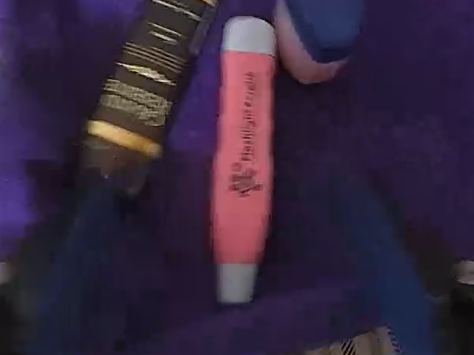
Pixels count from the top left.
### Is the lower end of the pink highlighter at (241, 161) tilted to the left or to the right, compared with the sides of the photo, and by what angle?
to the left by 3°

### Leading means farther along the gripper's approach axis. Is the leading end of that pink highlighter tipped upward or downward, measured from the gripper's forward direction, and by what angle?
upward by 49°

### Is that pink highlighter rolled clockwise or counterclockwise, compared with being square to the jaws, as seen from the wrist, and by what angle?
clockwise by 5°

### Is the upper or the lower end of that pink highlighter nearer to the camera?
the lower end

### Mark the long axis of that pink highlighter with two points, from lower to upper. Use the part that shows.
(232, 304) and (250, 16)

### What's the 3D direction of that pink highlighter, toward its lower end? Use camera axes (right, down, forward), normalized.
[-0.06, 0.98, -0.19]

